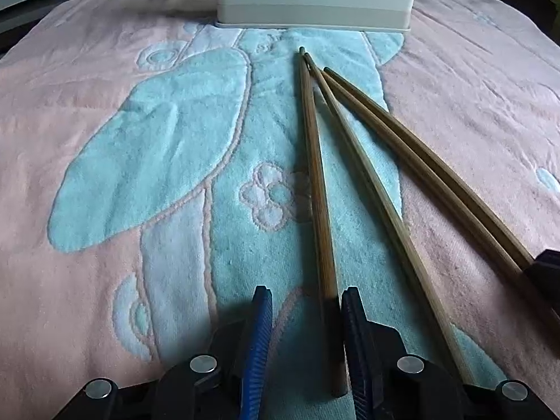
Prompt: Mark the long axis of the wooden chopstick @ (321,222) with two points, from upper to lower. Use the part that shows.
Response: (301,47) and (339,396)

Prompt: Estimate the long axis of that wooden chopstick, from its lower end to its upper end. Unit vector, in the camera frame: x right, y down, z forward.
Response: x=-0.02, y=-0.78, z=0.62

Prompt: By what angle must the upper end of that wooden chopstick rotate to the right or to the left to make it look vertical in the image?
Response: Turn it 6° right.

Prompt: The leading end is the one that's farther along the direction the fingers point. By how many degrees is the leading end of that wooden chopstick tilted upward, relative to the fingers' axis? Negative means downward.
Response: 36

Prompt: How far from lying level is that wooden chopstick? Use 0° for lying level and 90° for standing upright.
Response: 0°.

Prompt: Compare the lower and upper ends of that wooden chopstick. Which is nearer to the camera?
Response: Lower.

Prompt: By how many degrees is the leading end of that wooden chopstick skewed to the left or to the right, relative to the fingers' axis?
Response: 4° left.

